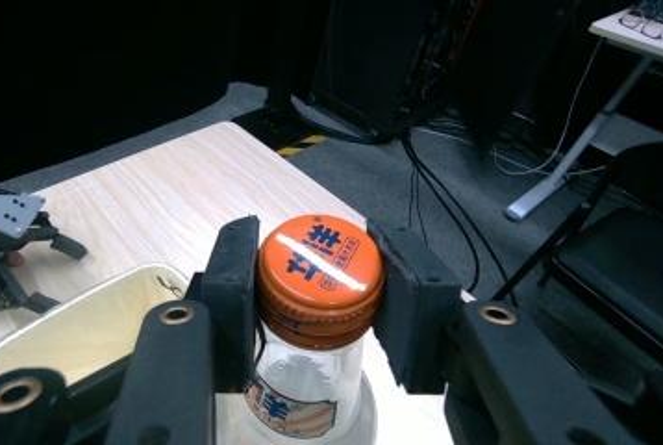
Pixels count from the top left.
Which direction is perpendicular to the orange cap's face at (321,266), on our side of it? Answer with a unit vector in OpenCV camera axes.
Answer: x=0.14, y=-0.72, z=-0.67
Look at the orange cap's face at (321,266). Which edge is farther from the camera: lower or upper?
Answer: the upper edge
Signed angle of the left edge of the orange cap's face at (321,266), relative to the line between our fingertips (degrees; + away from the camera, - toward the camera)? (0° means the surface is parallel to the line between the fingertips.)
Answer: -2
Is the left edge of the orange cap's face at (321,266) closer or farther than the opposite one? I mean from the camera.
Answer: closer
